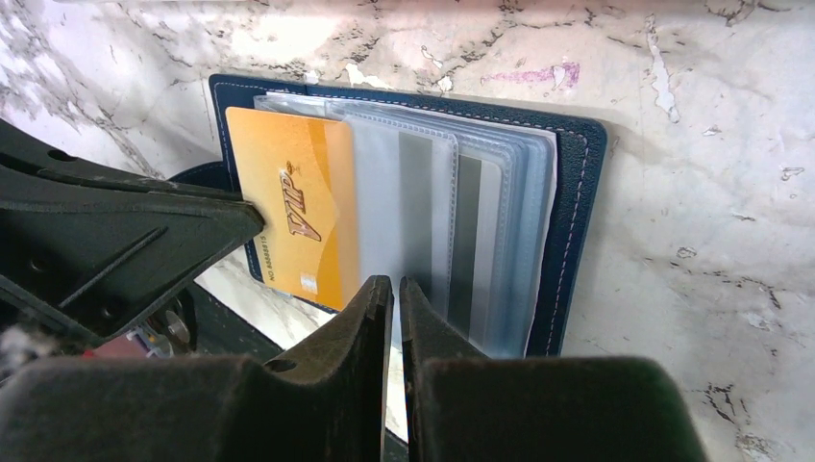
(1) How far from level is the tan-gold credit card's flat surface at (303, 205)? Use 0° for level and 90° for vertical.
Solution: 8°.
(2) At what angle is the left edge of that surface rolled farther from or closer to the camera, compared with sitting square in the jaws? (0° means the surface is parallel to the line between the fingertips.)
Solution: 26° farther.
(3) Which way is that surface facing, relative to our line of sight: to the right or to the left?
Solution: Left.
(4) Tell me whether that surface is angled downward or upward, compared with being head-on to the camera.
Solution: Down.
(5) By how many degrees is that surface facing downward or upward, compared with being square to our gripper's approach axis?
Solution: 19° up.
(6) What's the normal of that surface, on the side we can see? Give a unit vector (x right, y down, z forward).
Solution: (-0.44, 0.46, -0.77)
